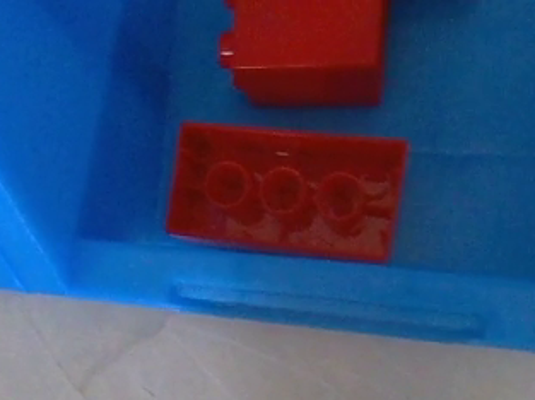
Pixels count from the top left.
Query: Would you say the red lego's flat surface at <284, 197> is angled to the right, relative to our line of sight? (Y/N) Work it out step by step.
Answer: Normal (right, down, forward): (-0.18, -0.22, -0.96)
Result: N
